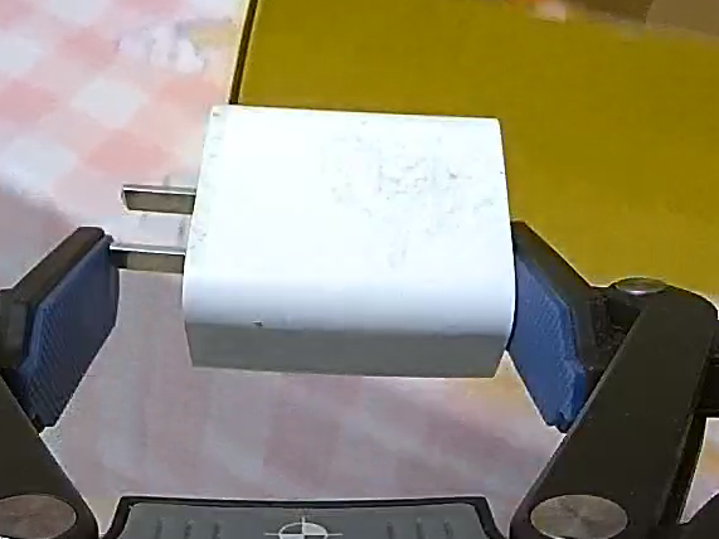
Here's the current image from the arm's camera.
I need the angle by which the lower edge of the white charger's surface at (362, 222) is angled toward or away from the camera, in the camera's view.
37 deg toward the camera
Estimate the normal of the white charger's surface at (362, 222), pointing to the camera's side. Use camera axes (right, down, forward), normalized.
x=0.01, y=-0.55, z=-0.83
